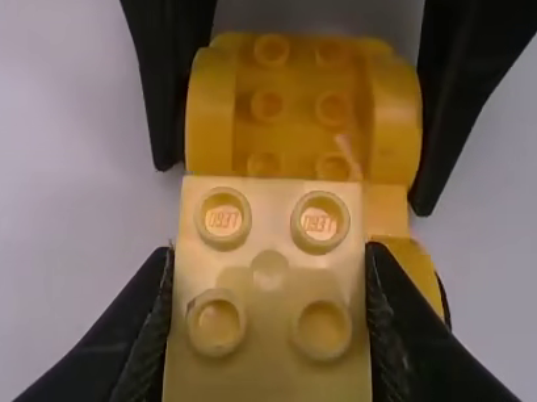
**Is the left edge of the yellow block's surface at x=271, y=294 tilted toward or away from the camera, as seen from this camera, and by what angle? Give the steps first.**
Normal (right, down, forward): (0.01, -0.16, -0.99)
Result: Toward by 1 deg.

